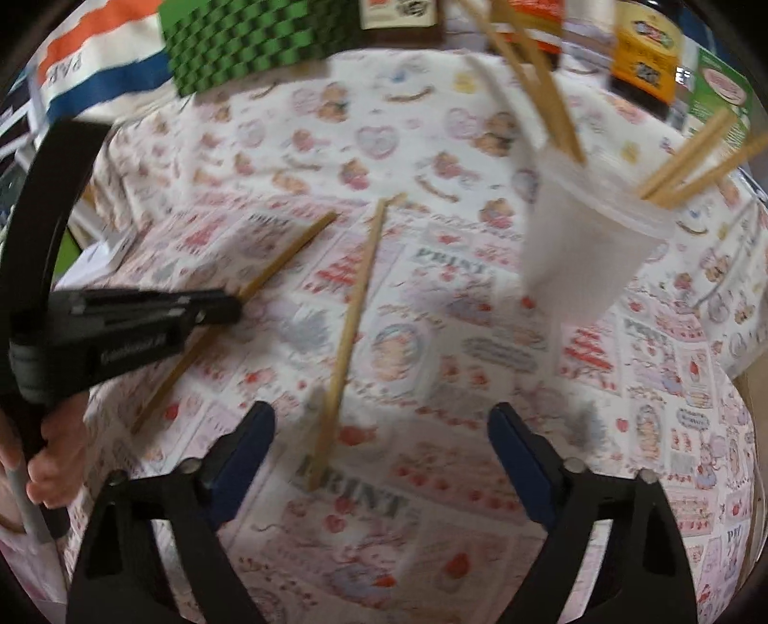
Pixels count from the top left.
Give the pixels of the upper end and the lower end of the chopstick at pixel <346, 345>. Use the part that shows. <384, 198> and <314, 492>
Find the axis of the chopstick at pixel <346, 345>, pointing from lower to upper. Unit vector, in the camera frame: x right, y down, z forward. x=0.13, y=-0.77, z=0.63
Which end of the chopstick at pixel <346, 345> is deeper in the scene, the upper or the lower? the upper end
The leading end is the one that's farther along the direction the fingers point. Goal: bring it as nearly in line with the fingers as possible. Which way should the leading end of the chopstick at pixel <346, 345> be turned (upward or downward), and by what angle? turn it downward by 38 degrees
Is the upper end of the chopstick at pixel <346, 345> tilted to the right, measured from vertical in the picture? yep
